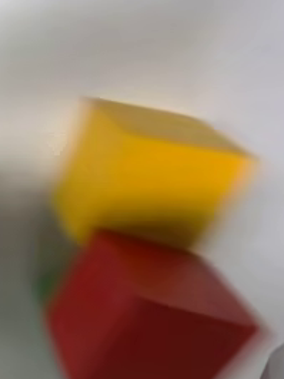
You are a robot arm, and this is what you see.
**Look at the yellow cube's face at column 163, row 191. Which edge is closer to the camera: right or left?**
Left.

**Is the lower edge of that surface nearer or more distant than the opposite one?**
More distant.

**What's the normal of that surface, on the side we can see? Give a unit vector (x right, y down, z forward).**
[0.34, 0.46, -0.82]

